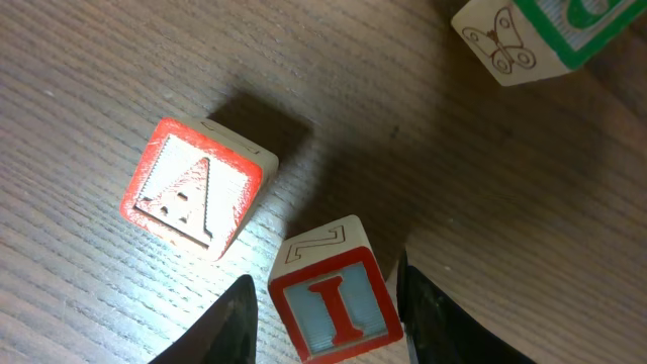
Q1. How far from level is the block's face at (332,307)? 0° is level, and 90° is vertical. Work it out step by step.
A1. Normal (right, down, forward): (-0.01, 0.04, -1.00)
Up: (0.00, 0.16, -0.99)
Result: 7 degrees

